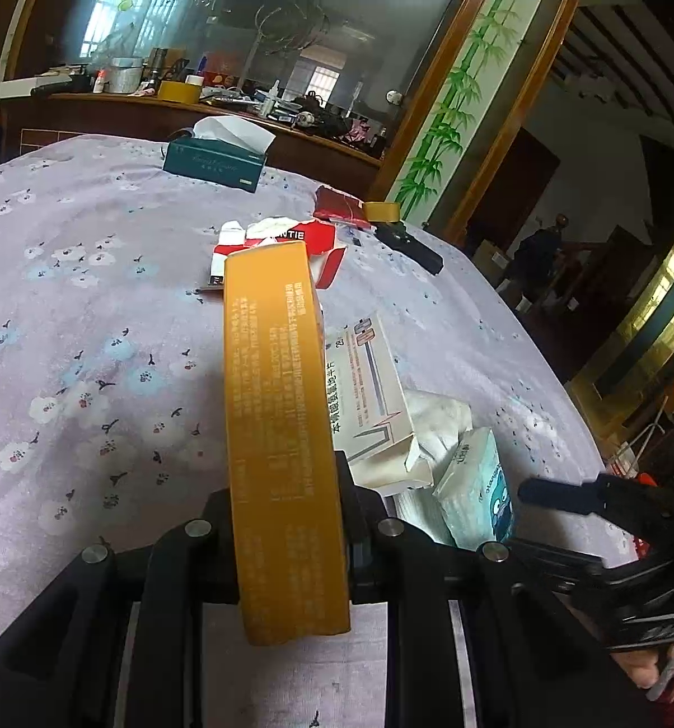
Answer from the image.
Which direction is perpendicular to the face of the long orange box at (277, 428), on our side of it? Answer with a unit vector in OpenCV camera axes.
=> x=0.00, y=-0.38, z=-0.92
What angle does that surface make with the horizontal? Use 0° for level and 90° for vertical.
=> 35 degrees.
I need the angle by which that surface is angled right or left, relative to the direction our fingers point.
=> 9 degrees left.
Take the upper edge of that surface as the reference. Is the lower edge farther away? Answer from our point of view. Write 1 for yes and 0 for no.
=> 0
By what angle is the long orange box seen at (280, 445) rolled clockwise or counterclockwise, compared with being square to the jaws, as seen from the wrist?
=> 7 degrees counterclockwise.
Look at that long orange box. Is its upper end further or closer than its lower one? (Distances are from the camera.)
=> Further.
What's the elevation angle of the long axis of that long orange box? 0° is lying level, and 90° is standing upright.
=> 19 degrees.
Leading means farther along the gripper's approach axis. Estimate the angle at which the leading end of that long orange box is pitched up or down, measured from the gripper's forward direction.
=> 53 degrees up.
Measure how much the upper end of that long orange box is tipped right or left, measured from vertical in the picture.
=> 5 degrees left.
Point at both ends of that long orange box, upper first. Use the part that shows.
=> (265, 244) and (300, 642)
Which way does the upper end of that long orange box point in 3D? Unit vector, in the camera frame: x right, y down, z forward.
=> x=-0.14, y=-0.91, z=0.38
